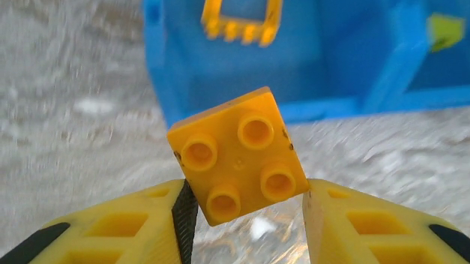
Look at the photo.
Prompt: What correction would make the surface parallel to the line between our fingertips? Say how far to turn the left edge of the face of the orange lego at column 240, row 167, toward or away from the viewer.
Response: turn it 1 degree away from the viewer

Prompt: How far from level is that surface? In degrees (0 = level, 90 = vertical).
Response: 17 degrees

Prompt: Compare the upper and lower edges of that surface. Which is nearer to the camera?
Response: upper

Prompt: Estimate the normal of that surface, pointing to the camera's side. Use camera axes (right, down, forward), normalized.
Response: x=-0.02, y=0.28, z=-0.96

